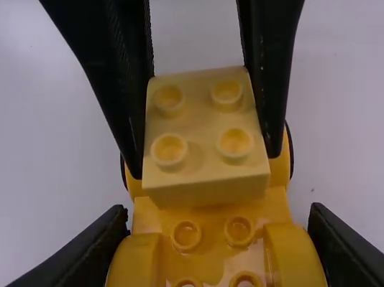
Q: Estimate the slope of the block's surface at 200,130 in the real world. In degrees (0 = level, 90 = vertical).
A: 5 degrees
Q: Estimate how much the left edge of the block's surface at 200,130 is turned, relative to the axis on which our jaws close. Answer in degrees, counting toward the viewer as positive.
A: -5
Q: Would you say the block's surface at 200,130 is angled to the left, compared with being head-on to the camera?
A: yep
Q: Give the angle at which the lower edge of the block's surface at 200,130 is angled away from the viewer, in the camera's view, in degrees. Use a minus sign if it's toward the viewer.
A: -30
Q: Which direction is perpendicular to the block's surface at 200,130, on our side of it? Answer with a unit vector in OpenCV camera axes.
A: [-0.17, -0.46, -0.87]
